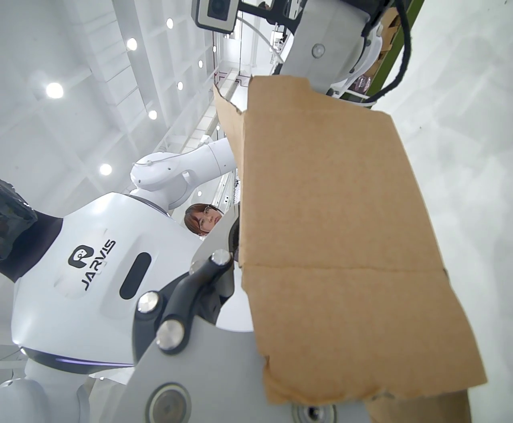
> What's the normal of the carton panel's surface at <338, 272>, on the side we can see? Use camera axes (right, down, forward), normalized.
[0.06, -0.47, -0.88]
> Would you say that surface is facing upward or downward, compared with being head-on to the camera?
upward
